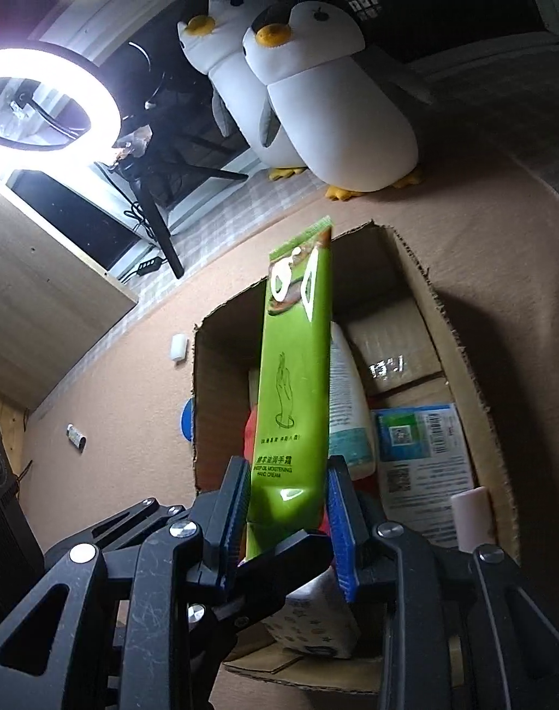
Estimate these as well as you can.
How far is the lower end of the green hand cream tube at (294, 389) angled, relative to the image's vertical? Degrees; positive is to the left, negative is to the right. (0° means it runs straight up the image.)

2

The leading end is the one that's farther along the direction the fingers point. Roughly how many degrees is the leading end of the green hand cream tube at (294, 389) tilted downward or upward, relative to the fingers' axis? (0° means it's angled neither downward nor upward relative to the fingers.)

55° up

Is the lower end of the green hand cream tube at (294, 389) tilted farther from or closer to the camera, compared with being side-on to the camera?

closer

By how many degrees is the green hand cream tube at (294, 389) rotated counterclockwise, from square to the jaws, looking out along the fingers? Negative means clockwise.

-3

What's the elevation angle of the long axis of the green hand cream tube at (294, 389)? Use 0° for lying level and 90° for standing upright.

2°

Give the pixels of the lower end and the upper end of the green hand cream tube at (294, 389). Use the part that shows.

(286, 562) and (300, 216)

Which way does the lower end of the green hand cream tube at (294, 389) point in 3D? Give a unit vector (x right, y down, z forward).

x=-0.05, y=0.91, z=-0.40

